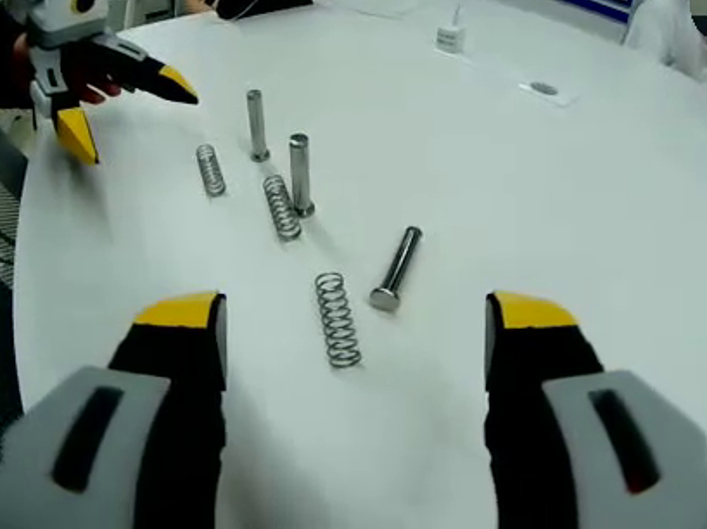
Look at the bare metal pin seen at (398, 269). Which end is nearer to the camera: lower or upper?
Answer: lower
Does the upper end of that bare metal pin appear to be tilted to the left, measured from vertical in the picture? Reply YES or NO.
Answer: NO
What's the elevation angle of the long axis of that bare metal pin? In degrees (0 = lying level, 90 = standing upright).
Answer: 4°
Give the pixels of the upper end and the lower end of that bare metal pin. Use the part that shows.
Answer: (416, 227) and (379, 309)
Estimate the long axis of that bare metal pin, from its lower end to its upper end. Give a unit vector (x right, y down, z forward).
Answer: [0.39, -0.68, 0.62]
